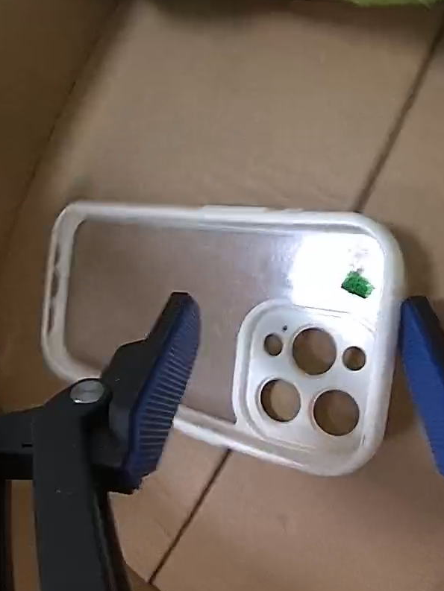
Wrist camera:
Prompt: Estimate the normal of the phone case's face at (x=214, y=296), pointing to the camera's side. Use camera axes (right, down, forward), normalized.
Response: [-0.59, -0.01, -0.81]

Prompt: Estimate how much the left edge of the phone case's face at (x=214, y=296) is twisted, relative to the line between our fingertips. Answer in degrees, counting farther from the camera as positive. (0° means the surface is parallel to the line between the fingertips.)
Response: 27

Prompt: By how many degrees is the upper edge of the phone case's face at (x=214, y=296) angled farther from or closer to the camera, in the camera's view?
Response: Farther from the camera by 1 deg

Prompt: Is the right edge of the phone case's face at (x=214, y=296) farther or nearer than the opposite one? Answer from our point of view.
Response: Nearer

